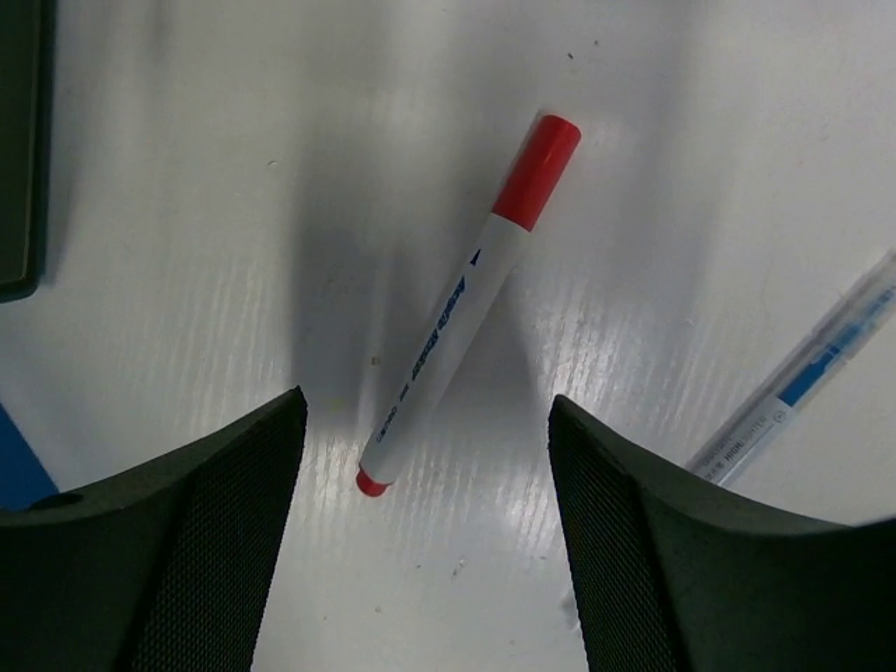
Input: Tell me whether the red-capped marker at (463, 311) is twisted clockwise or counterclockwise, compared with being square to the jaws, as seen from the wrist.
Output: CW.
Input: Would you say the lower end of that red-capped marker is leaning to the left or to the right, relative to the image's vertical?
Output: Left.
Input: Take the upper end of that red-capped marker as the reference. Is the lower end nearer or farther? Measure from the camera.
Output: Farther.
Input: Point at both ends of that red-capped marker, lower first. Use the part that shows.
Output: (366, 494) and (564, 120)
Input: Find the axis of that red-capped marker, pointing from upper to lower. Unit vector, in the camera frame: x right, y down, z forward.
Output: x=-0.46, y=0.87, z=0.20
